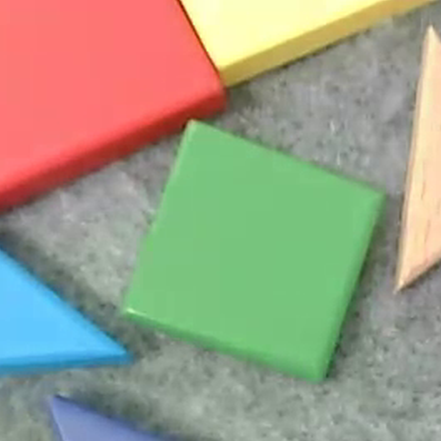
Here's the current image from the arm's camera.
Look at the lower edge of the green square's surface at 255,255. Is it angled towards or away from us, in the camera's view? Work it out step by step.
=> Normal (right, down, forward): (-0.07, -0.27, -0.96)
Result: towards us
